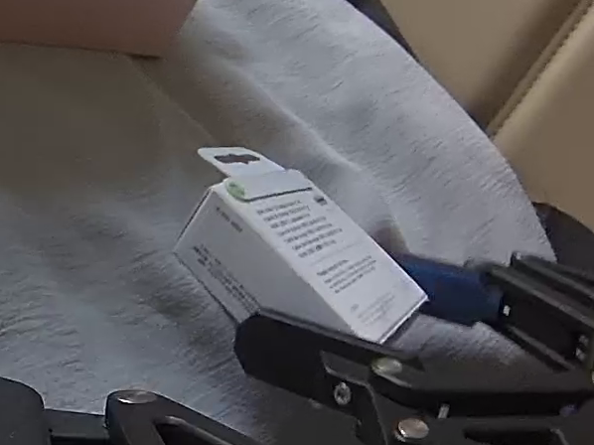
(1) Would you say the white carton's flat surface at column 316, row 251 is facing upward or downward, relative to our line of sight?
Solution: Upward
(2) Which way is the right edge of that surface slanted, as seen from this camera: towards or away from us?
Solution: Away from us
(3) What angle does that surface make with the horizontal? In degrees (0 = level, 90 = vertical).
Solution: 7 degrees
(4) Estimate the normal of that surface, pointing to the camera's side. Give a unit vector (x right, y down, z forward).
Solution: [0.54, -0.72, -0.43]
